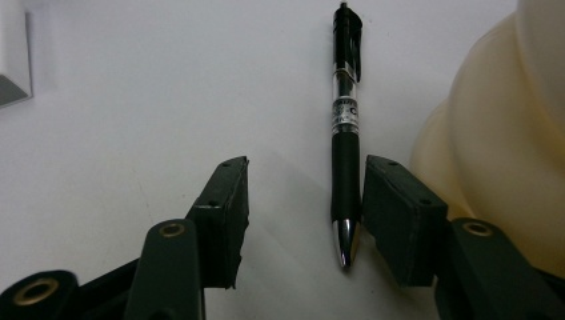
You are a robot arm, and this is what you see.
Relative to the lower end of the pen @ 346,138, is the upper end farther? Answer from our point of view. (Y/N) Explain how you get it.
Ends: upper 347,1; lower 345,266
Axis, lower to upper (right, down, forward): x=0.11, y=-0.88, z=0.47
Result: Y

